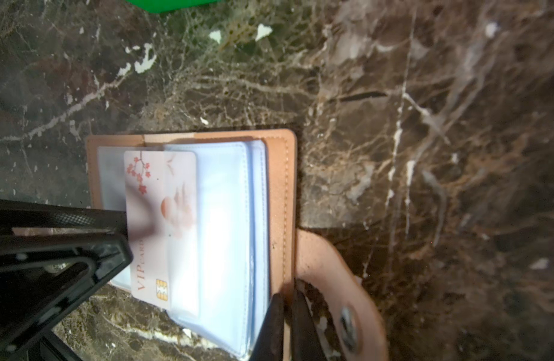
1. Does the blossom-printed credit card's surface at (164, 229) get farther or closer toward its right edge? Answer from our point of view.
Closer
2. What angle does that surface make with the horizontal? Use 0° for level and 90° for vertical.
3°
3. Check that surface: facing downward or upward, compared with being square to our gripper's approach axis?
Up
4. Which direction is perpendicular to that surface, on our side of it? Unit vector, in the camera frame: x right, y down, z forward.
(-0.39, 0.06, -0.92)
